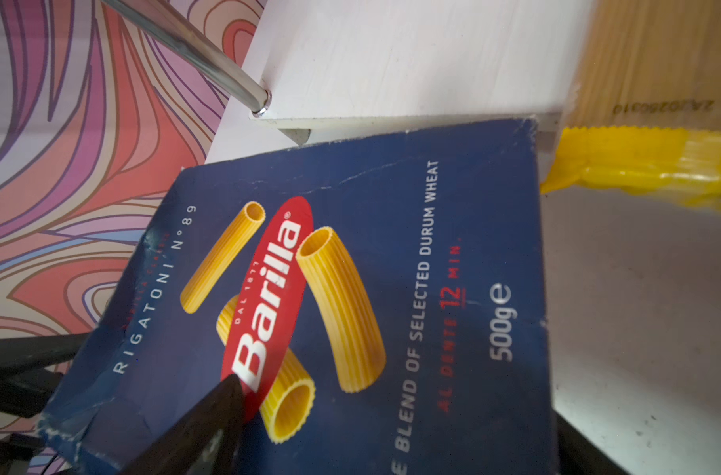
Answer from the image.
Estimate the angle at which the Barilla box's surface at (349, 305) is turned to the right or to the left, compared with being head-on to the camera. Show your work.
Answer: Normal (right, down, forward): x=-0.44, y=-0.41, z=-0.80
Result: 29 degrees left.
